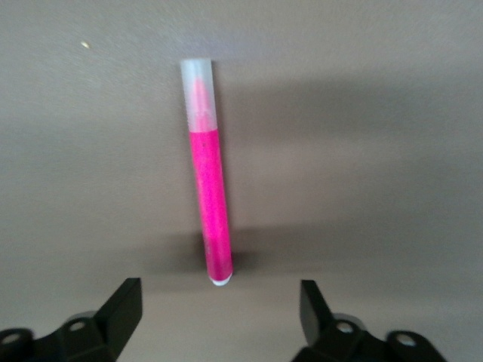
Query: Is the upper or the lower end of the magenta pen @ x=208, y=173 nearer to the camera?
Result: the upper end
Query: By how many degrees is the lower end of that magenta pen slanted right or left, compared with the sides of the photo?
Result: 7 degrees right
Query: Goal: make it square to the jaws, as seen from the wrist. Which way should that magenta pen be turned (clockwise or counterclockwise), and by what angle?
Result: turn it 4 degrees clockwise
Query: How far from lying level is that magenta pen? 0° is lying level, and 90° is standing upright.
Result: 2 degrees
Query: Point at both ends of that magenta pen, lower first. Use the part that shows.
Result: x=221, y=285 and x=194, y=58
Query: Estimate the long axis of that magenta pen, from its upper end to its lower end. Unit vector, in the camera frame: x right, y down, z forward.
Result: x=0.08, y=0.95, z=0.29
